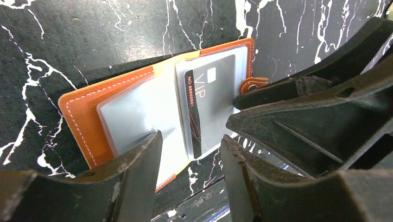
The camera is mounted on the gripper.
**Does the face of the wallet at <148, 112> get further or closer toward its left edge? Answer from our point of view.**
closer

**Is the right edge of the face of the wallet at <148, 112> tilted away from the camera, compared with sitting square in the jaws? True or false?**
true

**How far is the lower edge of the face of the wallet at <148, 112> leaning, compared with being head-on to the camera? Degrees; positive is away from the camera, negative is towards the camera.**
21

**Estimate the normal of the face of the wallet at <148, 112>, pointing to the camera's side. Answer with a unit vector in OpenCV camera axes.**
(0.56, 0.33, -0.76)

